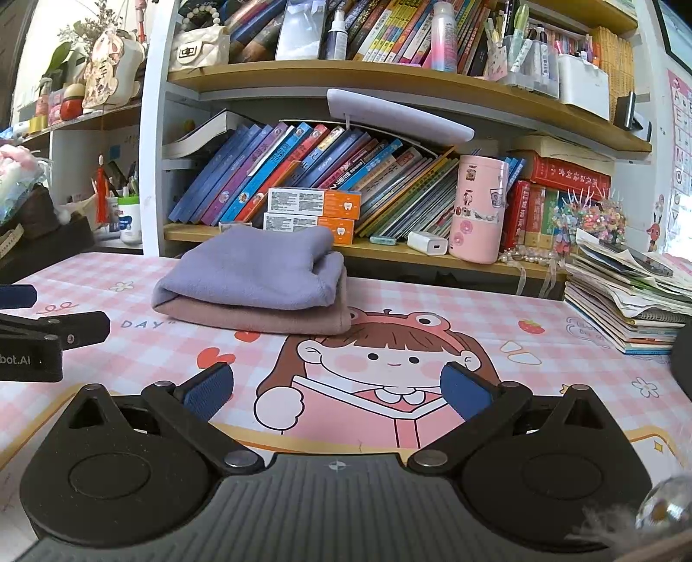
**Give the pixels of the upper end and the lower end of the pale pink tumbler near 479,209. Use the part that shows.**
483,156 and 471,262

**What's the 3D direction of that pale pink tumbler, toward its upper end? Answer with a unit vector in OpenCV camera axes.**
(0.06, -0.95, -0.30)

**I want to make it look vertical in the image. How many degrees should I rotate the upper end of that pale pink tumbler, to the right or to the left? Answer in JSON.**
{"turn": "left", "degrees": 6}

